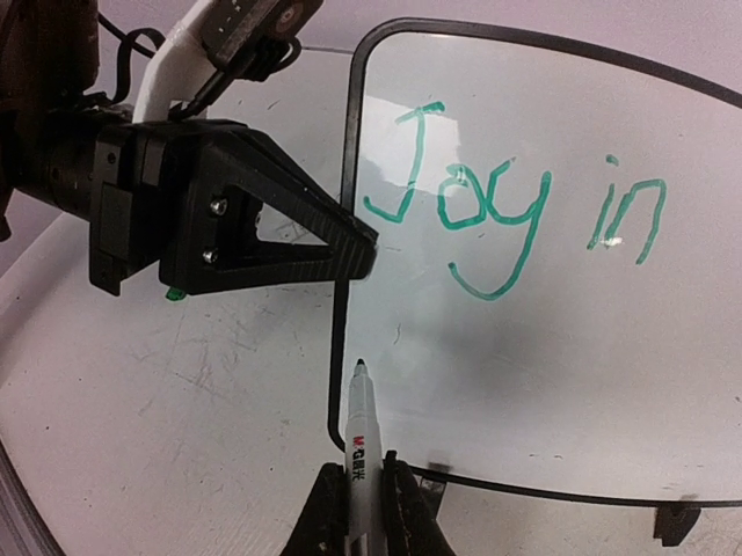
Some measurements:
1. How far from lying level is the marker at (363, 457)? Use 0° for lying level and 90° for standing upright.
35°.
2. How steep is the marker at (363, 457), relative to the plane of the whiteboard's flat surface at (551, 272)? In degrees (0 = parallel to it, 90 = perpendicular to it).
71°.
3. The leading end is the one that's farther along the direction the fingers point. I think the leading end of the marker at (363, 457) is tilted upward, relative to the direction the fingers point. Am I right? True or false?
False.
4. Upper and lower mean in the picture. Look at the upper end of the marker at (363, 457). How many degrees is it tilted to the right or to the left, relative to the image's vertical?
To the left by 1°.
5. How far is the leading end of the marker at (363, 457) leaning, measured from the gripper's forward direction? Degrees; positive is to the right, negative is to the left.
0
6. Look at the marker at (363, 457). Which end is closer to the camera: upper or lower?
The lower end.
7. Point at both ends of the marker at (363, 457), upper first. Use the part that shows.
(361, 359) and (365, 555)
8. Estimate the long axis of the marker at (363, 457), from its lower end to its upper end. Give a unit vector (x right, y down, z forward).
(-0.03, -0.31, 0.95)
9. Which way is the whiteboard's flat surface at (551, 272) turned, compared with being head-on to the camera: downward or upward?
Downward.
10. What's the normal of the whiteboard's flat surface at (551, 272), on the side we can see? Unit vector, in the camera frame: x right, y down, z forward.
(-0.28, 0.37, -0.88)
